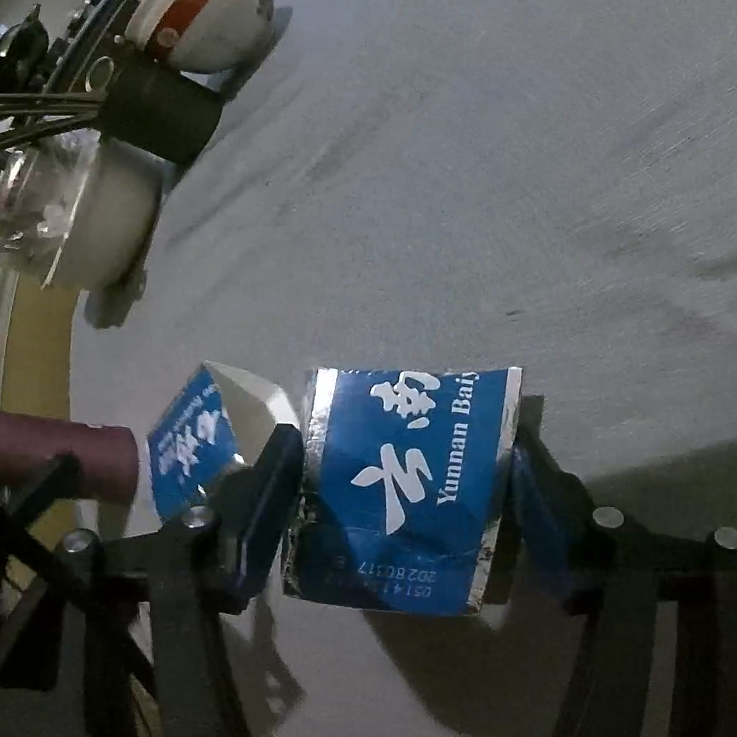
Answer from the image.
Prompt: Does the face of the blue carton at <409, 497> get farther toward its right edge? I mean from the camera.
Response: No

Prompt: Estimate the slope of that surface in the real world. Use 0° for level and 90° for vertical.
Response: 21°

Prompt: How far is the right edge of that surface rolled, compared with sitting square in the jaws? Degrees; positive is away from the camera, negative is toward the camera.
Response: -13

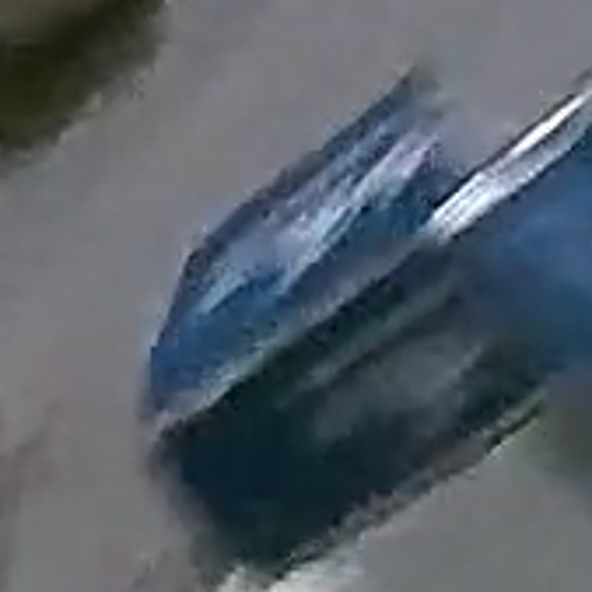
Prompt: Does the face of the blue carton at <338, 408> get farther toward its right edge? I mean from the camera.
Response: No

